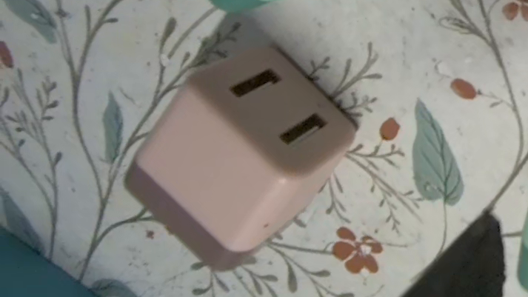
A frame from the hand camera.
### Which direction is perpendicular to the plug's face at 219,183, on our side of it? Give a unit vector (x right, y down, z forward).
(-0.67, 0.45, -0.59)

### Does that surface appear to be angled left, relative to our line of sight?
yes

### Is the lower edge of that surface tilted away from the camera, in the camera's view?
yes

